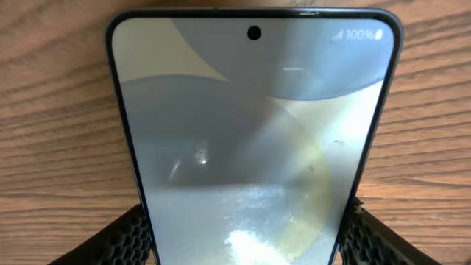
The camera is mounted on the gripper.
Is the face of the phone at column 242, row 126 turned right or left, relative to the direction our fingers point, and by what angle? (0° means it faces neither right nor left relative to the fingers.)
0°

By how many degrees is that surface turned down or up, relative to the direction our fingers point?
1° down

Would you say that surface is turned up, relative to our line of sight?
No

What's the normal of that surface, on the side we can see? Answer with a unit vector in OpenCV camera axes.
x=-0.01, y=0.45, z=-0.89

